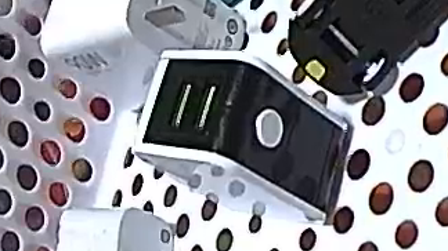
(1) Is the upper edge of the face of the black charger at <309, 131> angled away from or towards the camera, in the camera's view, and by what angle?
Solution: Towards by 2 degrees.
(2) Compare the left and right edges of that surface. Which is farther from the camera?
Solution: Right.
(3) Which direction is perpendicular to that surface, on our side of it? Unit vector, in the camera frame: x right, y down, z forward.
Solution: [0.58, 0.03, -0.81]
